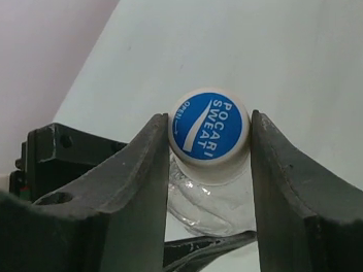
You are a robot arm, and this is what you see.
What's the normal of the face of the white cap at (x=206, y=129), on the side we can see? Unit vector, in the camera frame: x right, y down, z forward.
(-0.15, -0.19, -0.97)

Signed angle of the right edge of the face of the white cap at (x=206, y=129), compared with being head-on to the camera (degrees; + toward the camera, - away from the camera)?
5

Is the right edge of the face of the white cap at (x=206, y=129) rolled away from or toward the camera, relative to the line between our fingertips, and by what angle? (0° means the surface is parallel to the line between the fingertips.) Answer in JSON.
{"direction": "toward", "degrees": 4}

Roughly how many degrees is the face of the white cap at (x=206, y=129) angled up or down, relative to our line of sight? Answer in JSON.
{"direction": "up", "degrees": 12}

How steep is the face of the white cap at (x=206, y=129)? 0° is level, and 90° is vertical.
30°

